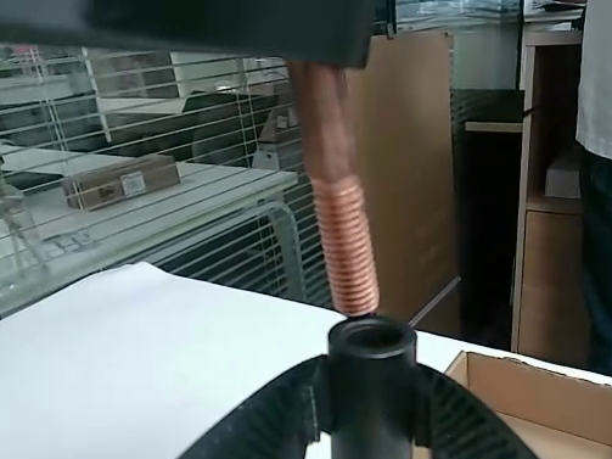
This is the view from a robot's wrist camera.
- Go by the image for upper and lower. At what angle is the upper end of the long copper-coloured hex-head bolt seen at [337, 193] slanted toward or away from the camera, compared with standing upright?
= toward the camera by 7°
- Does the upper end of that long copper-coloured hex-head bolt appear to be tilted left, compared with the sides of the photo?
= yes
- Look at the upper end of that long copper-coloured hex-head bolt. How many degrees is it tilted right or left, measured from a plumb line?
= left by 3°
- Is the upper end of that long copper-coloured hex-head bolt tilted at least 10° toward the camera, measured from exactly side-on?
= yes
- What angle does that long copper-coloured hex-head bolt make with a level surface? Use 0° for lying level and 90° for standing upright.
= 82°
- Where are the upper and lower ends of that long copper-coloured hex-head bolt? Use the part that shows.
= [315, 57] and [357, 316]
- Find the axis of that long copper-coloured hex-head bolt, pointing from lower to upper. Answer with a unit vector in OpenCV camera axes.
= (-0.17, -0.88, -0.44)
